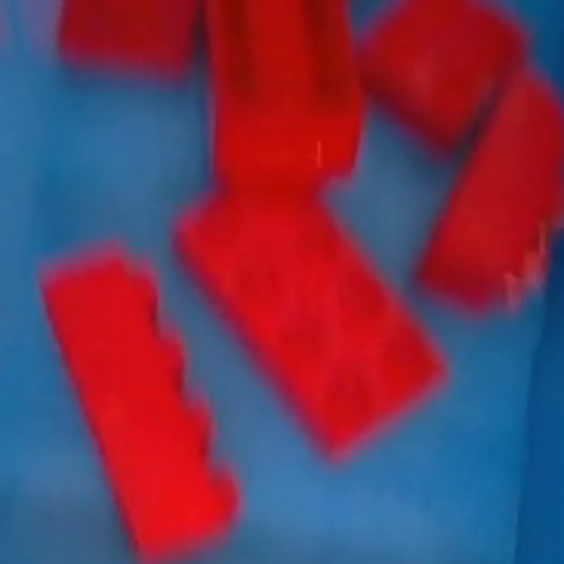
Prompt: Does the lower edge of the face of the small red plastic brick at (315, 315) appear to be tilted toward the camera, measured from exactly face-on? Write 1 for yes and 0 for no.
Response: 1

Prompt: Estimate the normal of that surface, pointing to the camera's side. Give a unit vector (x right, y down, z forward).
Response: (0.01, -0.17, -0.99)

